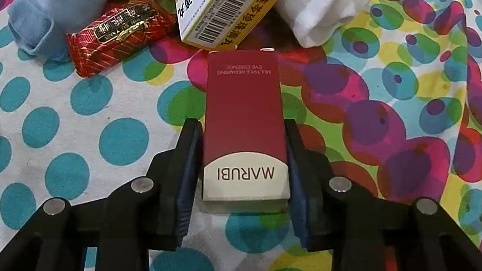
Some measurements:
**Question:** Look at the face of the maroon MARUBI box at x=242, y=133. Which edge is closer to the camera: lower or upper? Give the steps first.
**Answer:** Normal (right, down, forward): [-0.01, -0.40, -0.92]
Result: Lower

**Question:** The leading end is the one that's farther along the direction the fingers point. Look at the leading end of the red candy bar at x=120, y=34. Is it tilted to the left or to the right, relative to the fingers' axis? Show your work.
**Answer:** Ends: right x=170, y=7; left x=71, y=62
Axis, left to right (right, down, forward): [0.77, -0.58, 0.27]
Fingers: [-0.01, -0.51, 0.86]
Result: Right

